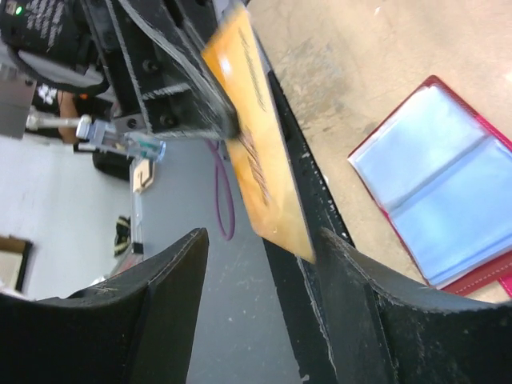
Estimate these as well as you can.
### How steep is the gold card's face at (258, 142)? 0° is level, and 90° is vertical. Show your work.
Normal (right, down, forward): x=-0.86, y=0.32, z=-0.41
Up: x=-0.78, y=-0.20, z=-0.59
Result: 33 degrees

